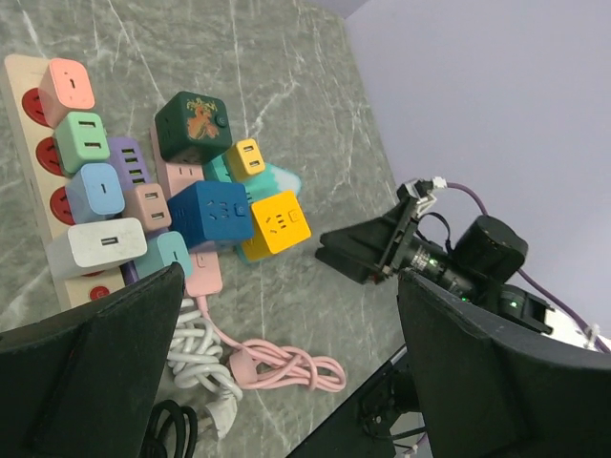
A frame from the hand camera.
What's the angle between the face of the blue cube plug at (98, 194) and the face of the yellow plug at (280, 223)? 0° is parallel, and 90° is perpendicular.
15°.

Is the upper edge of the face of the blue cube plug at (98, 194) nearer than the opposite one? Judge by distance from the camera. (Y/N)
N

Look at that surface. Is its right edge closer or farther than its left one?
Farther.

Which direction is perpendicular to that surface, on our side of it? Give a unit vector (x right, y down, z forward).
[0.73, -0.26, -0.63]

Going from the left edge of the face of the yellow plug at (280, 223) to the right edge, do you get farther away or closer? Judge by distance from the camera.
Farther away.

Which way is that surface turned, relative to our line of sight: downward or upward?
Up.

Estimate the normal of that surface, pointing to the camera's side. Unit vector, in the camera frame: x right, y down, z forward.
[0.55, -0.19, -0.81]

